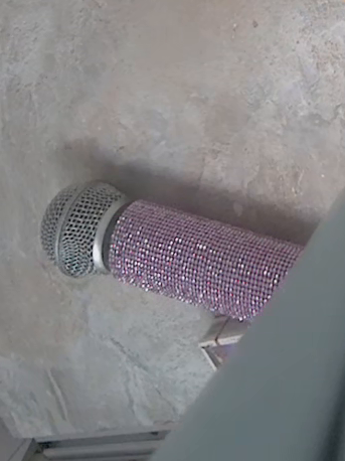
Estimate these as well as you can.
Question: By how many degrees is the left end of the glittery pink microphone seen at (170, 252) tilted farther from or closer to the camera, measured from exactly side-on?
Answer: 33 deg farther.

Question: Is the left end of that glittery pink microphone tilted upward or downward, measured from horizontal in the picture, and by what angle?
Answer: 16 deg up.

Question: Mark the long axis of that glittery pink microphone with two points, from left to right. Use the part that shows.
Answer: (43, 215) and (292, 288)

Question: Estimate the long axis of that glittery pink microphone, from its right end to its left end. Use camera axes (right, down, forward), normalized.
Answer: (-0.81, -0.24, 0.53)

